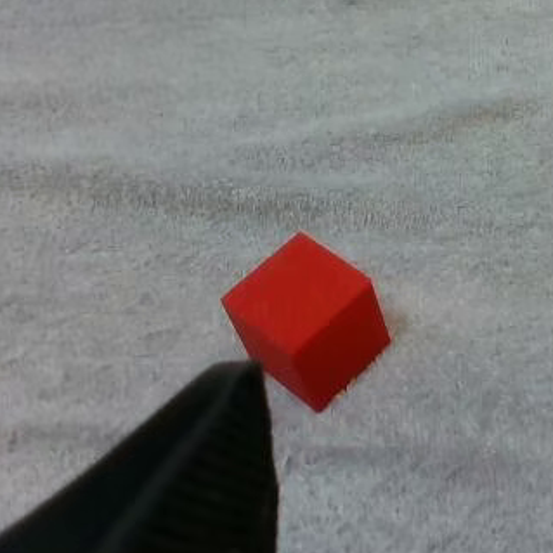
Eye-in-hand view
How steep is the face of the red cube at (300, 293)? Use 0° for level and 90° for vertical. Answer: 1 deg
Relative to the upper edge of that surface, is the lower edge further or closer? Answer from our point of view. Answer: Closer
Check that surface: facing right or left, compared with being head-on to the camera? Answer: Left
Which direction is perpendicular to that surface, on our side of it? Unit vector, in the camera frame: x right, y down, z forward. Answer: [-0.23, -0.61, -0.75]
